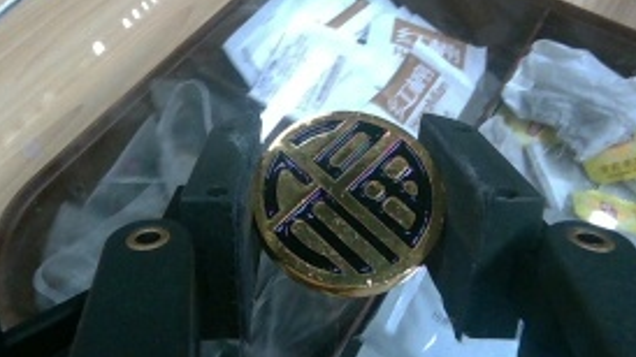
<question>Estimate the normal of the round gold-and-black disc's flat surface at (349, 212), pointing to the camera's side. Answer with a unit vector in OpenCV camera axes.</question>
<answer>(-0.03, -0.42, -0.91)</answer>
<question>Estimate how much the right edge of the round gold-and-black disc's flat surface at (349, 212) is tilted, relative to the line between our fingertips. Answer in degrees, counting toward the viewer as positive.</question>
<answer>4</answer>
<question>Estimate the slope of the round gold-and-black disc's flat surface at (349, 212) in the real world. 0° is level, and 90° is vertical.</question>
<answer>5°</answer>
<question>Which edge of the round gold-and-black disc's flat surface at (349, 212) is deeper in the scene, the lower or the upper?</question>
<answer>Upper</answer>
